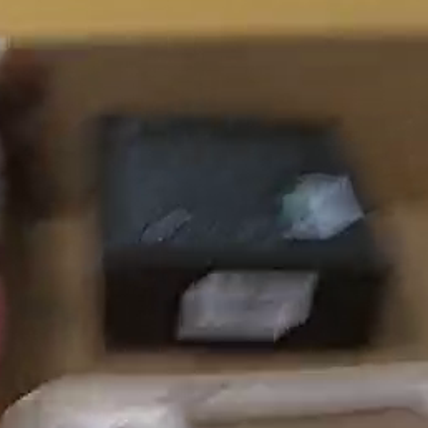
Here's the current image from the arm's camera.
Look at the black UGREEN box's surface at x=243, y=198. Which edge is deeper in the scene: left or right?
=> the right edge
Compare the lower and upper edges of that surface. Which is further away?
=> the upper edge
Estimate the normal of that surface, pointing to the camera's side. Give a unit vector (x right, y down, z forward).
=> (0.11, -0.84, -0.54)
